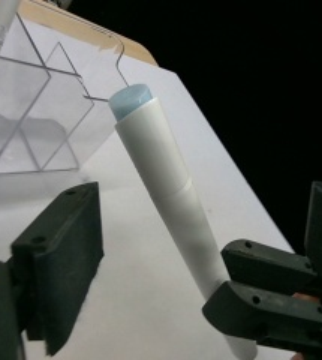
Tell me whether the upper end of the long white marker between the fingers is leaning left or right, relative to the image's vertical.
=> left
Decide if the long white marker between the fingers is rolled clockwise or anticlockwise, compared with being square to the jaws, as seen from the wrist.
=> anticlockwise
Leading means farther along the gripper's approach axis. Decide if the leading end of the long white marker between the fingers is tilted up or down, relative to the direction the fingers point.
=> down
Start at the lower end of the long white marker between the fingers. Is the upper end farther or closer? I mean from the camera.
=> closer
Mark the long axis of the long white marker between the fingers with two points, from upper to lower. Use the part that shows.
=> (x=127, y=87) and (x=217, y=294)
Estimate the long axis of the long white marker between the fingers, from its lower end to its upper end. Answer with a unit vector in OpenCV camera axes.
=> x=-0.34, y=-0.75, z=-0.57
